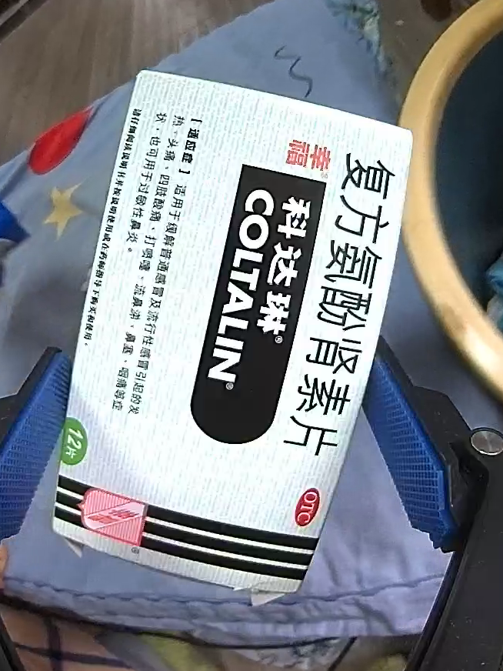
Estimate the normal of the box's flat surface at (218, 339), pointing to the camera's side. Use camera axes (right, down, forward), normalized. [-0.01, 0.16, -0.99]
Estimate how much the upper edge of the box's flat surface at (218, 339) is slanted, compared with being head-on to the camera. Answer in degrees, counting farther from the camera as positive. -9
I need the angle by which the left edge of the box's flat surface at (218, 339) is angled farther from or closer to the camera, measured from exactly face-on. farther by 5 degrees
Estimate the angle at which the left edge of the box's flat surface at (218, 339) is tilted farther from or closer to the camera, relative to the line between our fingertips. farther by 5 degrees
